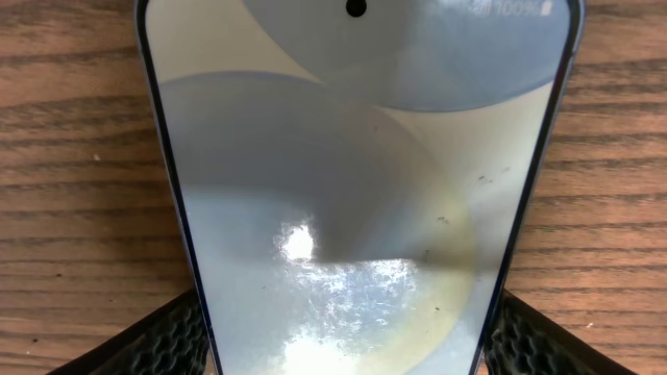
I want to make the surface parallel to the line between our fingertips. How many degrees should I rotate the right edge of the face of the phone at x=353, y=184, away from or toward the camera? 0°.
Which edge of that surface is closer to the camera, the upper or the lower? The upper edge.
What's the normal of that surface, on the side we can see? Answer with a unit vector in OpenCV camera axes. x=-0.01, y=0.43, z=-0.90
